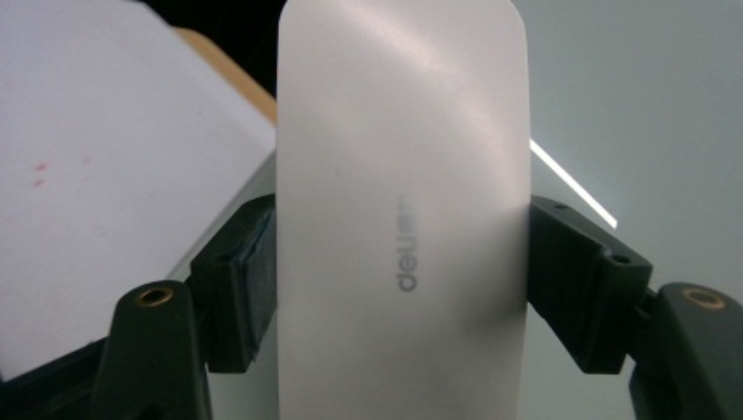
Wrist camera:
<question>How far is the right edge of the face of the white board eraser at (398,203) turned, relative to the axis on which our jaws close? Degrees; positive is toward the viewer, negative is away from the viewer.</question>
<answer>-1</answer>
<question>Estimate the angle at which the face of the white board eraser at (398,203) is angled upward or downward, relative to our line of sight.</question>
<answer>down by 3°</answer>
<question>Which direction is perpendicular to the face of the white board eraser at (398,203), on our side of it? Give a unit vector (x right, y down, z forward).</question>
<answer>[0.03, 0.07, -1.00]</answer>
